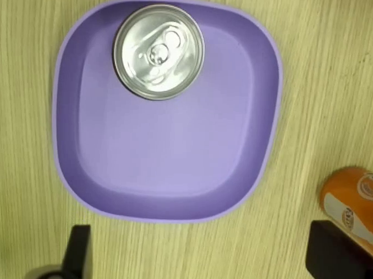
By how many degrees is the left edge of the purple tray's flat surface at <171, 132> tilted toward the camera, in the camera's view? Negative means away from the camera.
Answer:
7
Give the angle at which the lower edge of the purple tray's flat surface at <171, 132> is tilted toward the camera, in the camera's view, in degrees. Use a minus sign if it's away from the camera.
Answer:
-11
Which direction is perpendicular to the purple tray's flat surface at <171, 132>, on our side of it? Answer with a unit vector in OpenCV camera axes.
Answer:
[0.16, 0.21, -0.96]
